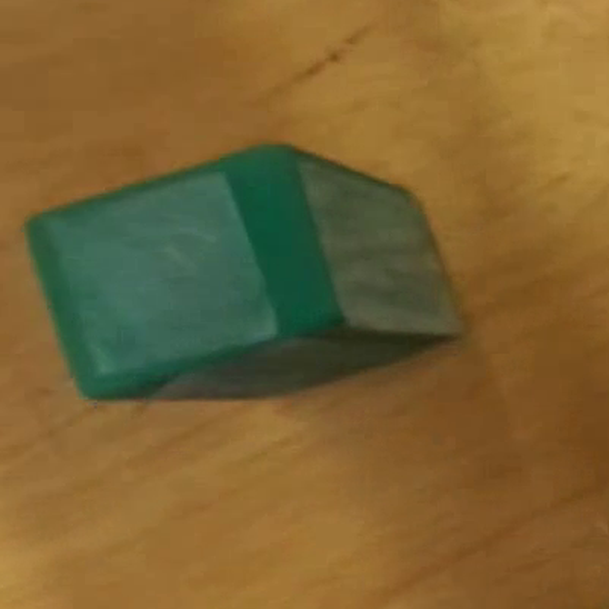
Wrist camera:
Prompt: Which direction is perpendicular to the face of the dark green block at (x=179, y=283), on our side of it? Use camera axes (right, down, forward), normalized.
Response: x=-0.47, y=-0.07, z=-0.88

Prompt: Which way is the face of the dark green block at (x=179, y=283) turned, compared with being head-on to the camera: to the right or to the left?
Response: To the left.

